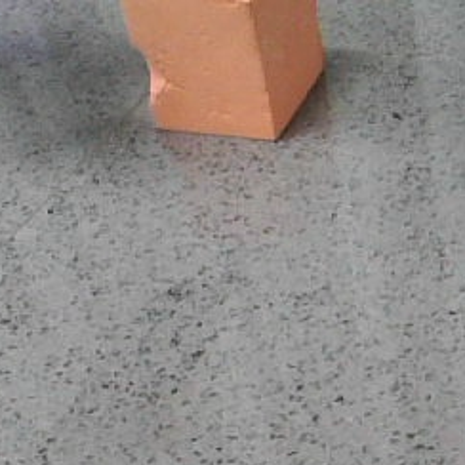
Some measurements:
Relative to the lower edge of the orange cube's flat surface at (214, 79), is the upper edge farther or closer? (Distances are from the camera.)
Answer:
closer
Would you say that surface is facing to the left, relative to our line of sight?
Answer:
yes
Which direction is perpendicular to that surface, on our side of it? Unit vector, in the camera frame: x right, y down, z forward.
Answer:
[-0.41, 0.63, -0.66]
